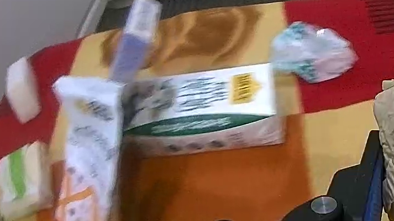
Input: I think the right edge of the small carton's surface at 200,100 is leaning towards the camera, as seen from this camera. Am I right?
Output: yes
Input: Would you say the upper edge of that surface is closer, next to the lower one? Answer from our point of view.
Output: no
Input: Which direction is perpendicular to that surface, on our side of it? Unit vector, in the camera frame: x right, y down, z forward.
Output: [-0.33, -0.58, -0.74]
